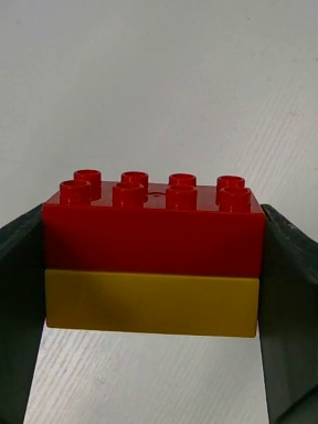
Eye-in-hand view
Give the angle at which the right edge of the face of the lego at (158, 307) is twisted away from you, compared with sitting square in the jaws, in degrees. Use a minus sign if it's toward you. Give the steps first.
Normal (right, down, forward): x=-0.07, y=0.36, z=-0.93
Line between the fingertips: x=1.00, y=0.01, z=-0.02
Result: -3
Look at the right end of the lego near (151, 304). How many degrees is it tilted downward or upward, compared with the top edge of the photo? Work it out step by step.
Ends: right (259, 309); left (42, 299)
Result: Down by 3 degrees
